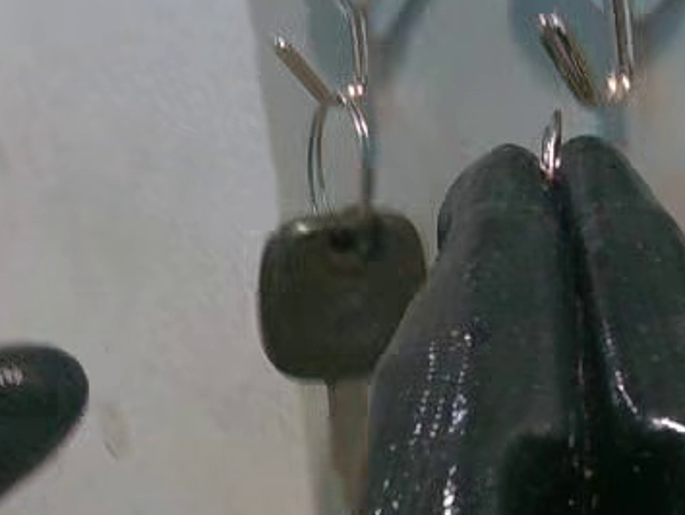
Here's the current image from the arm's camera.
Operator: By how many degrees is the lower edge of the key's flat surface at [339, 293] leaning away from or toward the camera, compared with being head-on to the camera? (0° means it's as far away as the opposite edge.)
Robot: 34 degrees away from the camera
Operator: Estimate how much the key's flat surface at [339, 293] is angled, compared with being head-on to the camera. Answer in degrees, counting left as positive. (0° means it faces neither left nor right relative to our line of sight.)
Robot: -3
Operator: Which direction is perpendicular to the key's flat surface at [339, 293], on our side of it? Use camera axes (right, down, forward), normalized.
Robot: (0.05, 0.52, -0.85)
